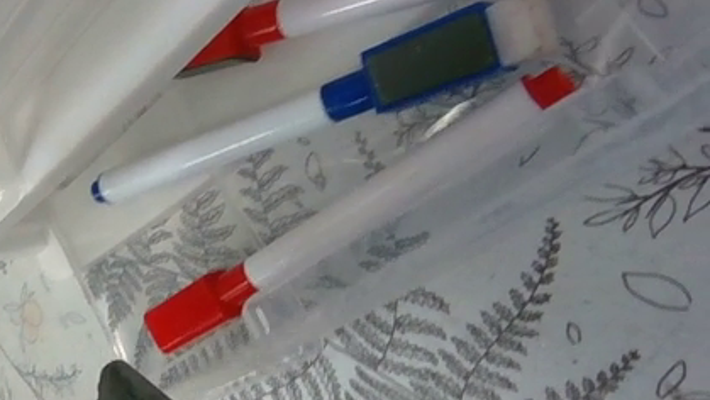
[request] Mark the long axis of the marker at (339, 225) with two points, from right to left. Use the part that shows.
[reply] (574, 84) and (152, 338)
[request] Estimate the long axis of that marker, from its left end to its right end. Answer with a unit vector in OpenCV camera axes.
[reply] x=0.83, y=-0.55, z=-0.05
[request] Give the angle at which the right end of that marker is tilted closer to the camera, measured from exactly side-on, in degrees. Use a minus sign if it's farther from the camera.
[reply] 5
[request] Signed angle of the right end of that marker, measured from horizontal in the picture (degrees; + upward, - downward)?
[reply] 31
